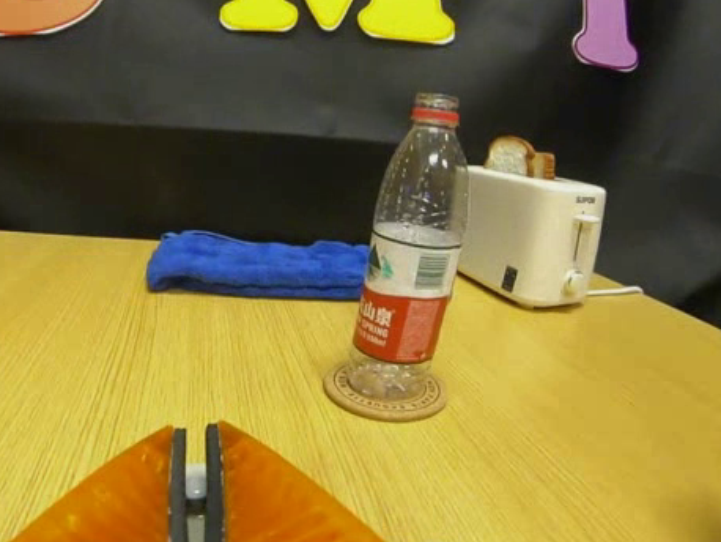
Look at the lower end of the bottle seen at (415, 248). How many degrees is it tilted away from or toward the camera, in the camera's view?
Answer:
Away by 11 deg
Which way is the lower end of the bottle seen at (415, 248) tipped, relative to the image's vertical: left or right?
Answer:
Left
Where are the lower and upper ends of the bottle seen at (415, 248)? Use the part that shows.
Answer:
(379, 400) and (434, 93)
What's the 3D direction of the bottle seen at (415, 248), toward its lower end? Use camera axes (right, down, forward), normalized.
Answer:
(-0.15, 0.96, 0.24)
